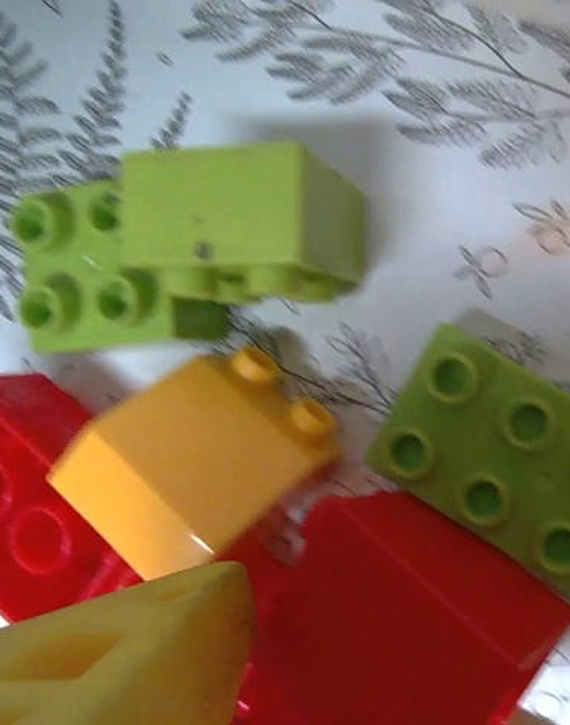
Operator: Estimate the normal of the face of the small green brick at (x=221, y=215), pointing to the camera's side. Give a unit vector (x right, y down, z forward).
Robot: x=-0.45, y=0.02, z=-0.90
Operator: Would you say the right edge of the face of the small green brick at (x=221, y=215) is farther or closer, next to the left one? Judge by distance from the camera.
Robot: Closer.
